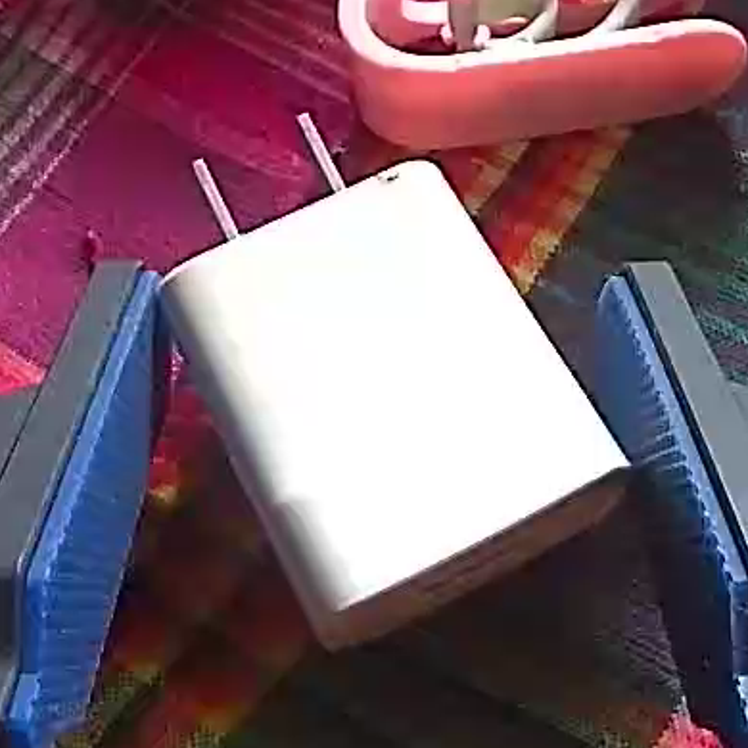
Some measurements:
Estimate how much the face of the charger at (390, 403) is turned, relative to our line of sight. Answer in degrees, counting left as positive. 3
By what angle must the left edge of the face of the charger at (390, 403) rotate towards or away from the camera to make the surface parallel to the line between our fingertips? turn it towards the camera by 4 degrees
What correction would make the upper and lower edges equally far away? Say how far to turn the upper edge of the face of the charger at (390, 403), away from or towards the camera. turn it towards the camera by 23 degrees
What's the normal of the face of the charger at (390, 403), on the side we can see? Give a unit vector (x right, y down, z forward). [-0.06, -0.41, -0.91]
